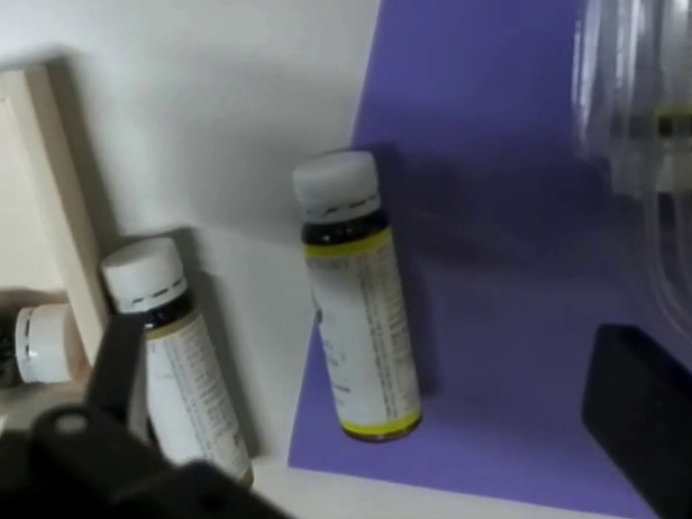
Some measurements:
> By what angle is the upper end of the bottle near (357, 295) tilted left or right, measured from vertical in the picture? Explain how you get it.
Ends: upper (330, 153); lower (385, 440)
Result: Left by 11°
